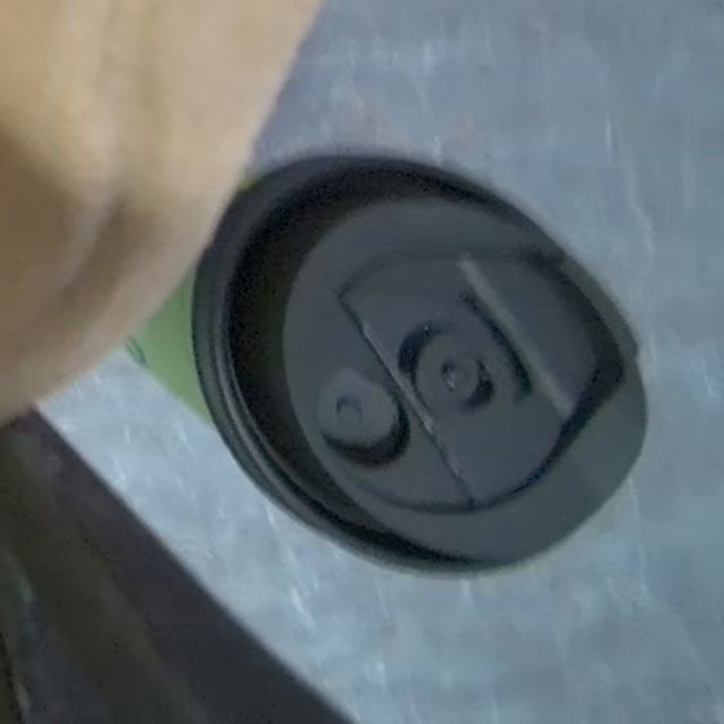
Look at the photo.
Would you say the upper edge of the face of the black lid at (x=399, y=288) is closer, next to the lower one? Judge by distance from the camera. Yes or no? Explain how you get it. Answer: Normal (right, down, forward): (0.49, 0.18, -0.85)
Result: yes
